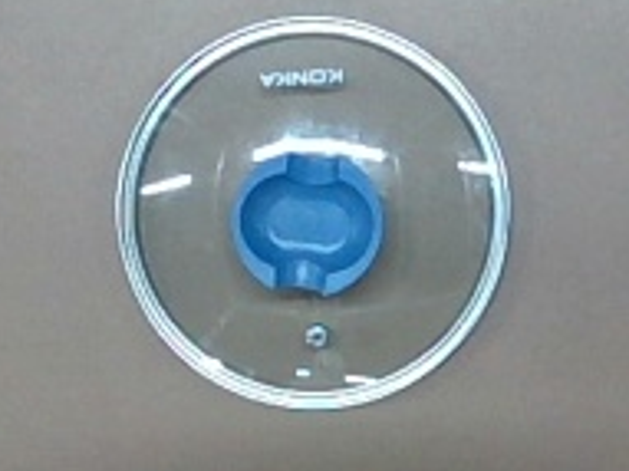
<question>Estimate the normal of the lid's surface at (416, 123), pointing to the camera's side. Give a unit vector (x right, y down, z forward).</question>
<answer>x=-0.05, y=0.07, z=-1.00</answer>
